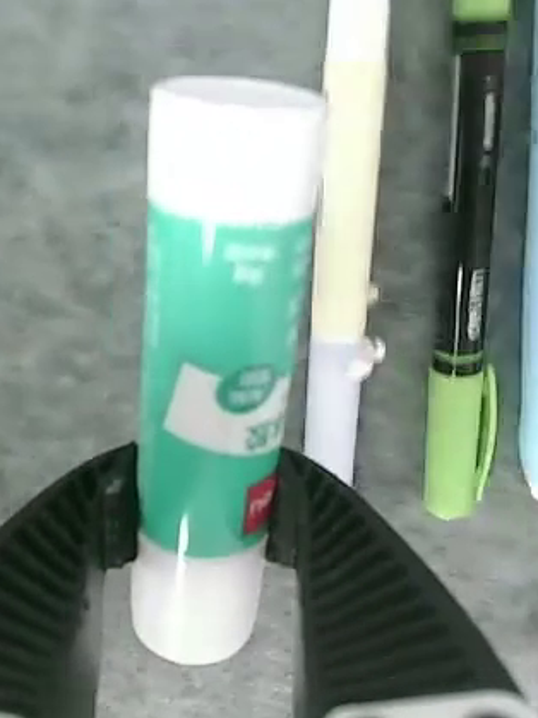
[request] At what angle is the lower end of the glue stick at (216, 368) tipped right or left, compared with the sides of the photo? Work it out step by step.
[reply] Ends: lower (186, 664); upper (246, 78)
Result: Left by 6°.
